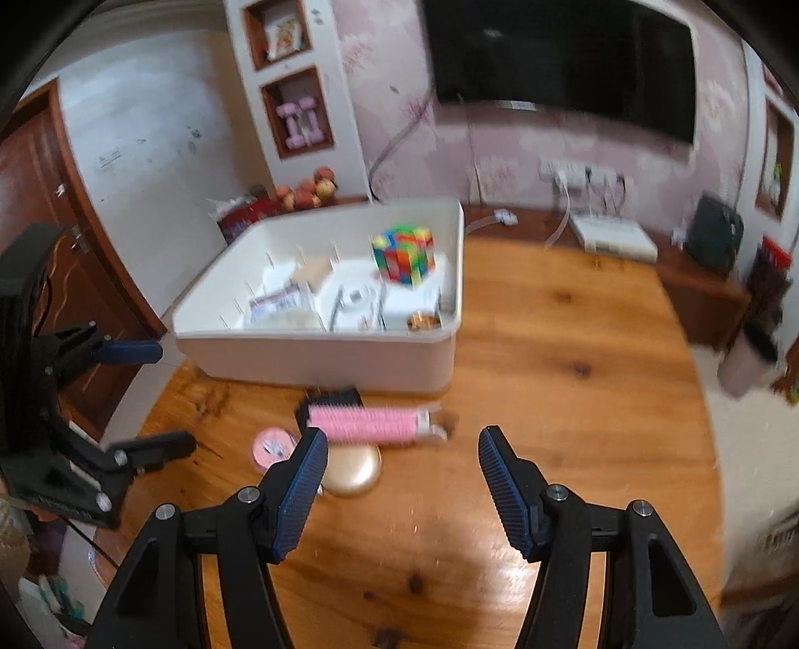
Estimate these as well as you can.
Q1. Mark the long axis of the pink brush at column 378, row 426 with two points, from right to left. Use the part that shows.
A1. column 448, row 425 and column 308, row 423

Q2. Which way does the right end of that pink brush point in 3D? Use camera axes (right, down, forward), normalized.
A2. (0.99, 0.06, 0.15)

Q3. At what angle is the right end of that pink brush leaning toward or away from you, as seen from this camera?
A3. 5° away from me.

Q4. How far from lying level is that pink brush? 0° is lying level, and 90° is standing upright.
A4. 16°.

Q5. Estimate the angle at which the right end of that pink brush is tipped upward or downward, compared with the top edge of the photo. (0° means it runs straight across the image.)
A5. 1° downward.

